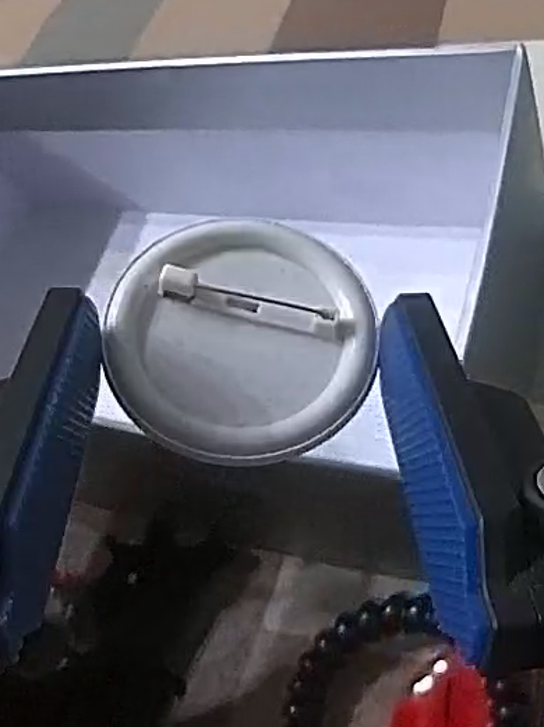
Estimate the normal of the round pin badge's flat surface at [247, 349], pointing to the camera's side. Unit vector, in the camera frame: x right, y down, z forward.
x=0.00, y=-0.26, z=-0.97
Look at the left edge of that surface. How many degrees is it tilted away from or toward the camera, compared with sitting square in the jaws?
away by 2 degrees
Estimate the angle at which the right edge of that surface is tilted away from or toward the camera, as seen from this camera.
toward by 1 degree
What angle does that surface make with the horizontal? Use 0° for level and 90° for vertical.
25 degrees
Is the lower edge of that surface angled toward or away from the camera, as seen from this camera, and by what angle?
toward by 16 degrees
